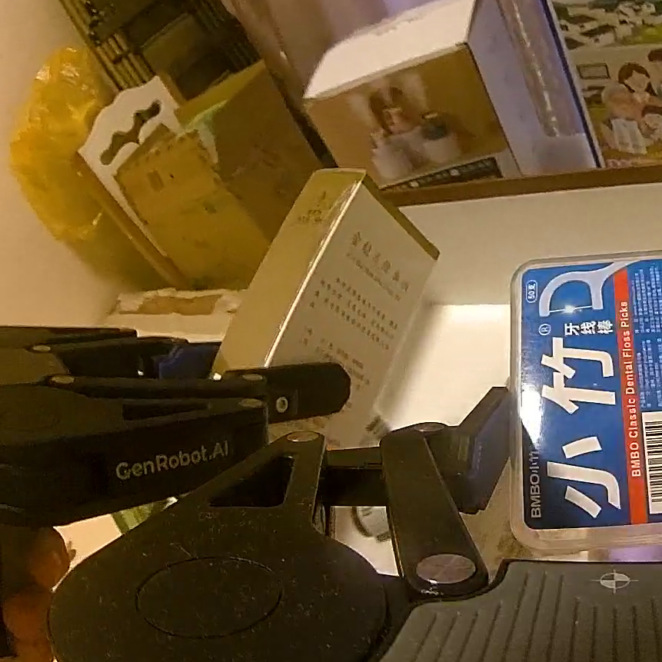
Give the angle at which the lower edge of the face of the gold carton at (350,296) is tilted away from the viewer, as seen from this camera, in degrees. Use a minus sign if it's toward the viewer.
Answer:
6
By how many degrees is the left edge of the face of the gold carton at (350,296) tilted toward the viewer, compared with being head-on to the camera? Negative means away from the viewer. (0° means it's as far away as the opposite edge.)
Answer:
35
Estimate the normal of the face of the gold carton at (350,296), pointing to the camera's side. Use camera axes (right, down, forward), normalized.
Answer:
[0.54, 0.13, -0.83]
